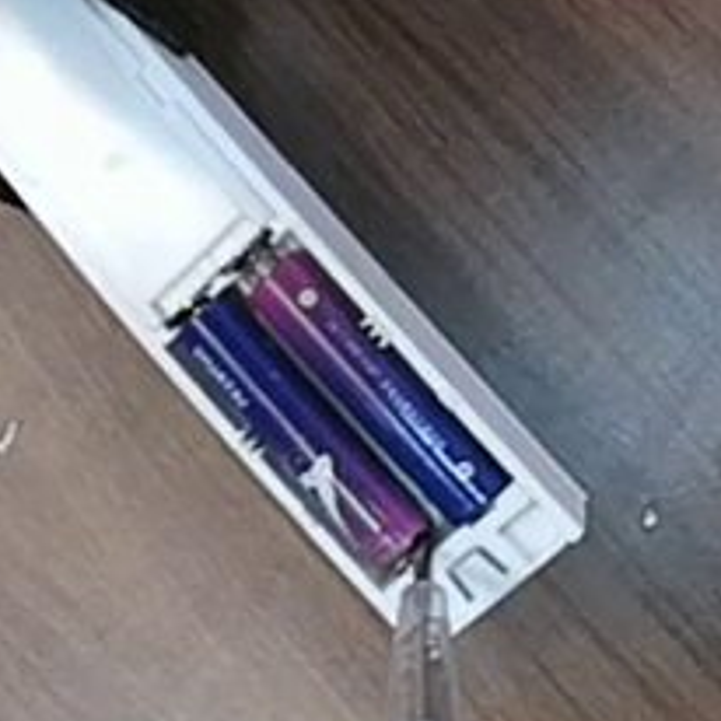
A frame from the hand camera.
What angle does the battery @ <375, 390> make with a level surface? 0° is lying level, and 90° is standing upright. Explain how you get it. Ends: upper <262, 269>; lower <488, 509>
Axis, lower to upper (right, down, forward): (-0.69, -0.73, 0.03)
Up: (-0.10, 0.00, -1.00)
Result: 2°
